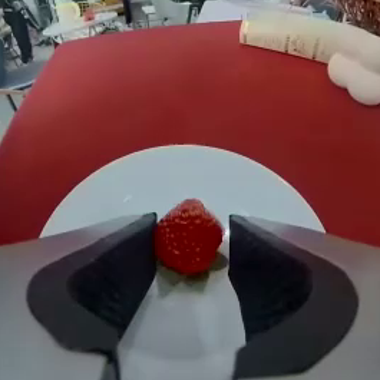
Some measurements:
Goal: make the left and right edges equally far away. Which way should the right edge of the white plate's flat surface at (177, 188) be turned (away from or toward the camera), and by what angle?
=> Turn it away from the camera by 4°.
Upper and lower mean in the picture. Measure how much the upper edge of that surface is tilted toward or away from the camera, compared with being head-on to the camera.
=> Away from the camera by 34°.
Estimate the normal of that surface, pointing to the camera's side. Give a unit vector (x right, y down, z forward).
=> [-0.01, -0.56, -0.83]
